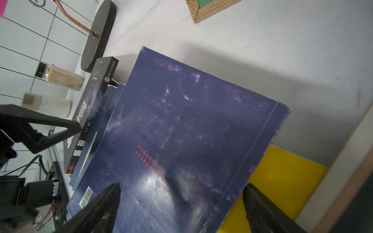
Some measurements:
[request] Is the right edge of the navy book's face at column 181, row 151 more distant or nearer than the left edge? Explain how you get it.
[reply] Normal (right, down, forward): (-0.44, -0.17, -0.88)
Result: nearer
